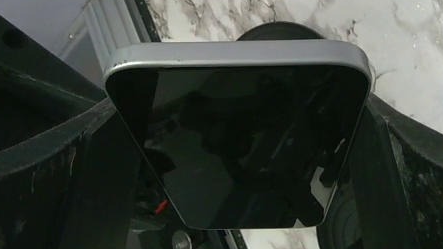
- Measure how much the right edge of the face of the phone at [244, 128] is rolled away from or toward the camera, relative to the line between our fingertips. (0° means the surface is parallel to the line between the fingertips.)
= 0°.
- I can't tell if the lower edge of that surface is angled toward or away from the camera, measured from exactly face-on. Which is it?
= Away from the camera.
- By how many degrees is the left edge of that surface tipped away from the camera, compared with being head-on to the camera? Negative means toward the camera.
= 3
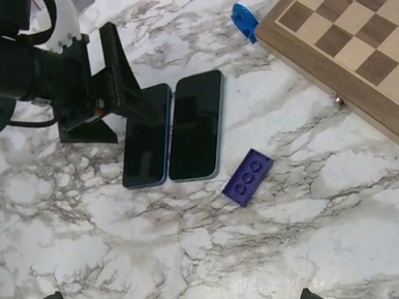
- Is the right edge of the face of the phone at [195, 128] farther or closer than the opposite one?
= Closer.
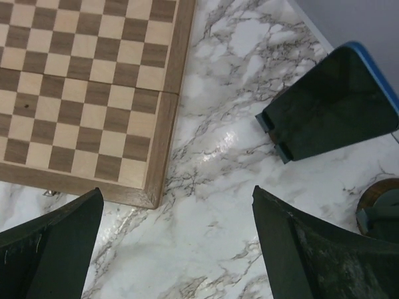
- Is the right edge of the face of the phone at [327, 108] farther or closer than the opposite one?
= Closer.
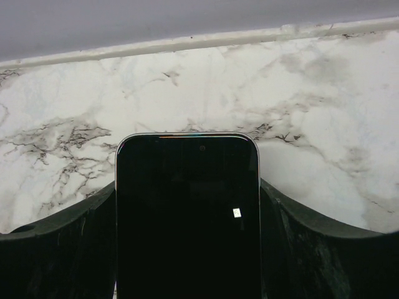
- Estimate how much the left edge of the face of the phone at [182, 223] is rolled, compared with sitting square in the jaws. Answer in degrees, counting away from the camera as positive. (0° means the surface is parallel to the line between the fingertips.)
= 2
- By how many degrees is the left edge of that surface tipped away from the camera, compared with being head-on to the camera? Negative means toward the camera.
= 7
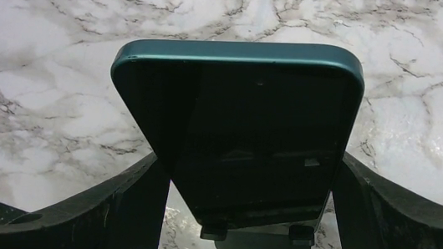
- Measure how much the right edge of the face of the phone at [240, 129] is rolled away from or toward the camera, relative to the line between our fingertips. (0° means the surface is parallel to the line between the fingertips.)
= Toward the camera by 4°.
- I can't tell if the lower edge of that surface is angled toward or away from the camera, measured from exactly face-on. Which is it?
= Away from the camera.
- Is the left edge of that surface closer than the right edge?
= No.
